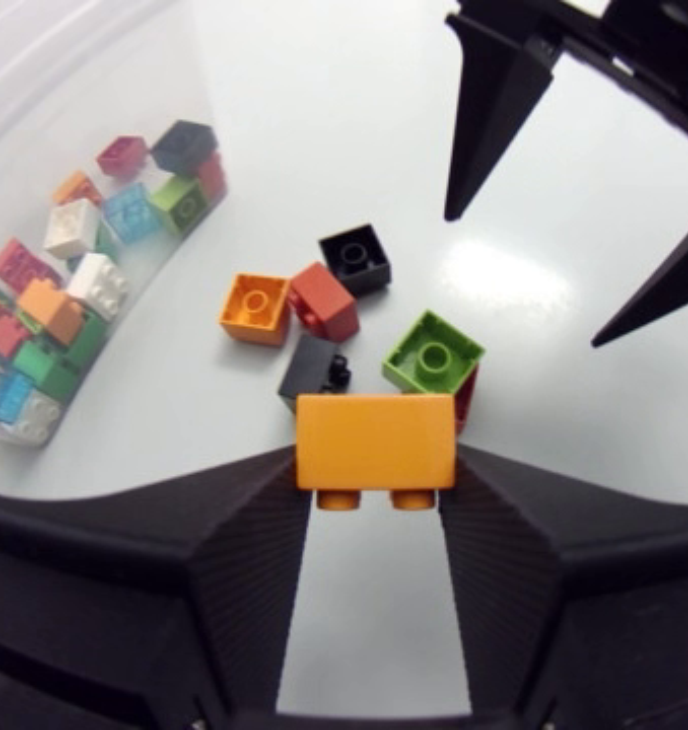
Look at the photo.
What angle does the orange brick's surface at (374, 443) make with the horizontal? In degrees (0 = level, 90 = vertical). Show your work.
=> Normal (right, down, forward): x=-0.06, y=-0.11, z=-0.99
Up: x=-0.13, y=-0.38, z=-0.92
Result: 17°
